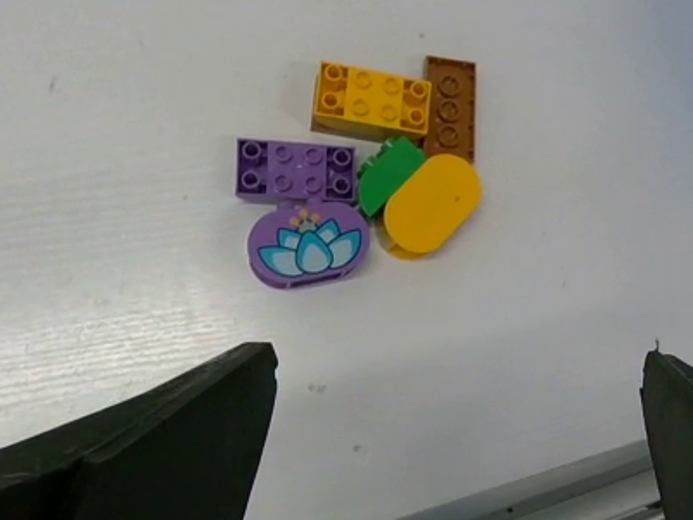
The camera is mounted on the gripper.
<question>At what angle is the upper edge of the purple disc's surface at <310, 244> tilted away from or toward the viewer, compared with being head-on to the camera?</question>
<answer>10° away</answer>
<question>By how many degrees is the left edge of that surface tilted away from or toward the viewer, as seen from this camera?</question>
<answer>4° toward</answer>
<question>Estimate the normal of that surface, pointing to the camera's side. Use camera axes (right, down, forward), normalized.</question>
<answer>[0.12, -0.15, -0.98]</answer>
